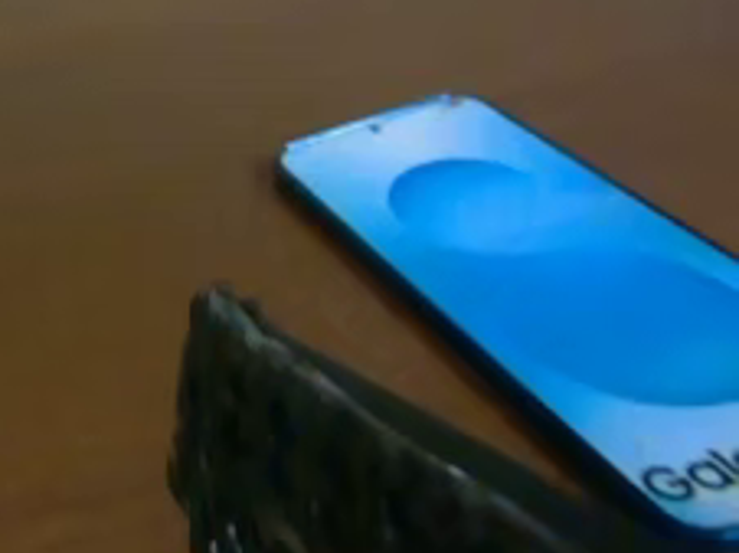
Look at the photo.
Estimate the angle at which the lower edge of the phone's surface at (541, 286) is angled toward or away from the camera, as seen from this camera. 47° toward
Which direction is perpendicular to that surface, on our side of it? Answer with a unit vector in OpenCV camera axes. (0.01, -0.73, -0.69)
